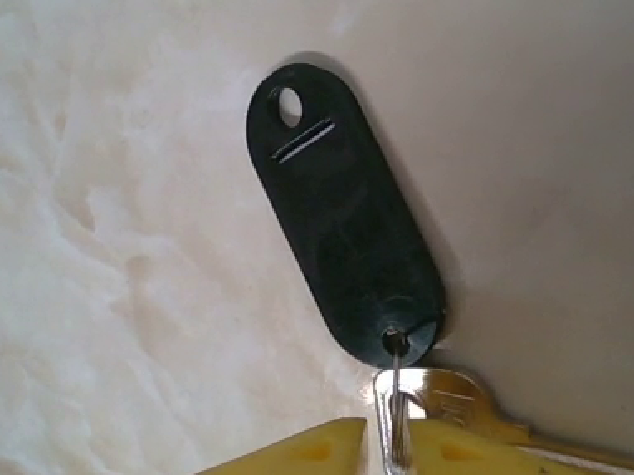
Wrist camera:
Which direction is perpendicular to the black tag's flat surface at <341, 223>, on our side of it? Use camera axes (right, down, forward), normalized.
x=-0.60, y=0.21, z=-0.77
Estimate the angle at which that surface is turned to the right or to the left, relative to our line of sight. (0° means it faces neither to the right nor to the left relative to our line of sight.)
36 degrees to the left
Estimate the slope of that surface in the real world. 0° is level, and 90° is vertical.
2 degrees
